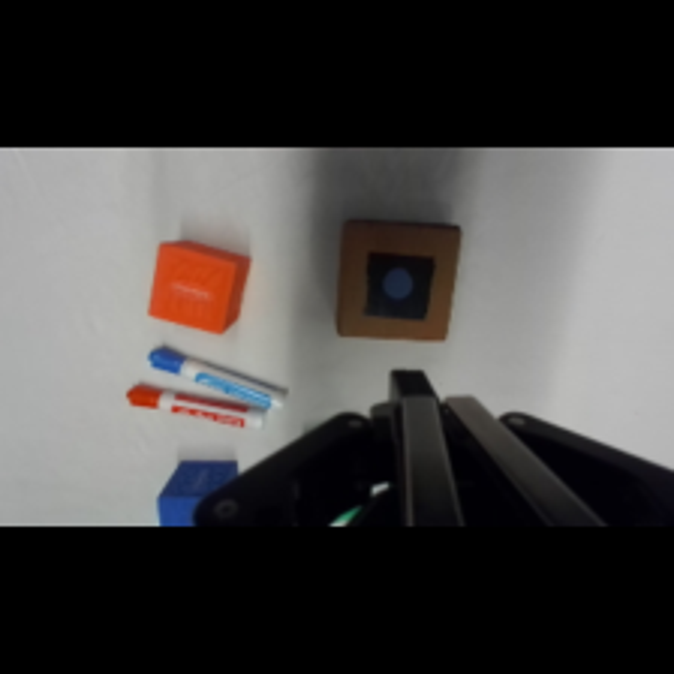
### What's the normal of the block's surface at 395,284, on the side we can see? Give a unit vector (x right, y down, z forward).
(0.01, 0.25, -0.97)

